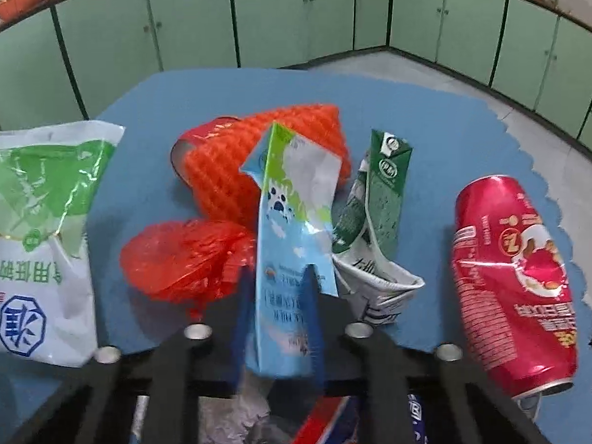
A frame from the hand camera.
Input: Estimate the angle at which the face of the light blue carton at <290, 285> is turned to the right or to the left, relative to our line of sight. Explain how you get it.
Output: Normal (right, down, forward): x=0.67, y=-0.43, z=-0.61
Result: to the right by 43°
